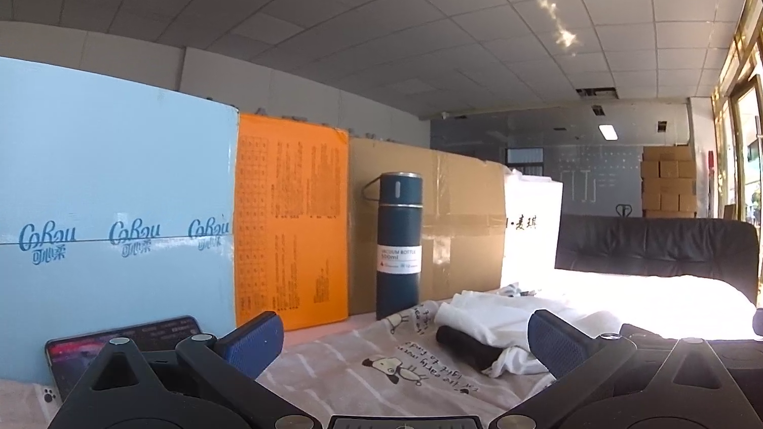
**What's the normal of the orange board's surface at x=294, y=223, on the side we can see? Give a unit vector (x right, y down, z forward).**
(0.65, 0.00, -0.76)

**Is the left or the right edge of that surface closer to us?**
The left edge.

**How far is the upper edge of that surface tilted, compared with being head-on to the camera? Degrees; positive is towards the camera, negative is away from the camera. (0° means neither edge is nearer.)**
1

